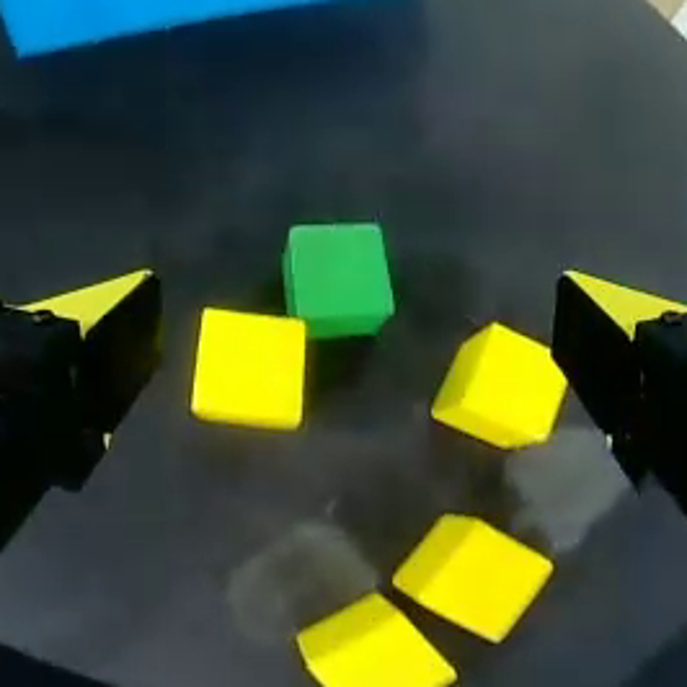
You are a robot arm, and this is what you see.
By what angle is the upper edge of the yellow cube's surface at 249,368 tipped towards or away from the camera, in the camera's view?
Away from the camera by 11°.

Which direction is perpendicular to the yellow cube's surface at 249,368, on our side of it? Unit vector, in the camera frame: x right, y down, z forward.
x=0.10, y=-0.23, z=-0.97

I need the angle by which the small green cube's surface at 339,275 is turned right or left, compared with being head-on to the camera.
Right by 8°.

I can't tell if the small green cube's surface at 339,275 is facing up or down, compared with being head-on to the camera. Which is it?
Up.

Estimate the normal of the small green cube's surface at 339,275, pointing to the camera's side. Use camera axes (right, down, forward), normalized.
x=0.13, y=-0.19, z=-0.97

